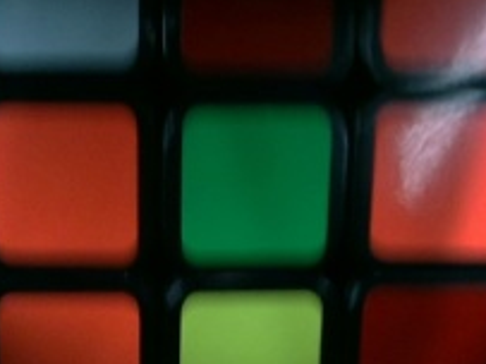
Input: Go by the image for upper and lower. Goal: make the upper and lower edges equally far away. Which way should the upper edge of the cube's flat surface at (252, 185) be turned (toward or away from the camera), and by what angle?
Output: turn it 12° away from the camera
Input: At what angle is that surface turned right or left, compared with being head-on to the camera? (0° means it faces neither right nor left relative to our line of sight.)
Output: 8° right
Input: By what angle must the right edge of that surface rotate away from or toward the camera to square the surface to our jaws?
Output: turn it 1° away from the camera
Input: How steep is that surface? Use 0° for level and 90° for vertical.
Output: 37°
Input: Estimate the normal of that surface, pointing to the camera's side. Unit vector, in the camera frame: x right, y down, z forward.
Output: x=0.12, y=0.19, z=-0.97
